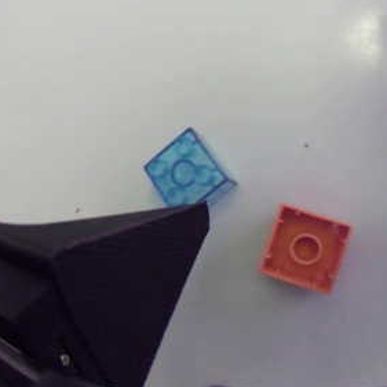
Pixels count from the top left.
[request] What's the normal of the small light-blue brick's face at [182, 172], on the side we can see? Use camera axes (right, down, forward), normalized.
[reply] x=-0.34, y=-0.08, z=-0.94
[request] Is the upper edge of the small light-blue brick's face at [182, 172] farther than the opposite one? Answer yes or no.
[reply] yes
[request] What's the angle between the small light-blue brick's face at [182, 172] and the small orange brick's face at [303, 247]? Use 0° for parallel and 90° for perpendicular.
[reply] 7 deg
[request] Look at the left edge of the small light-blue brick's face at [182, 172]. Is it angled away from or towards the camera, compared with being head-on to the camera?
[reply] away
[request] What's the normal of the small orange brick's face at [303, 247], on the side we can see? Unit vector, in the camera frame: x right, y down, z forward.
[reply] x=-0.40, y=0.02, z=-0.92
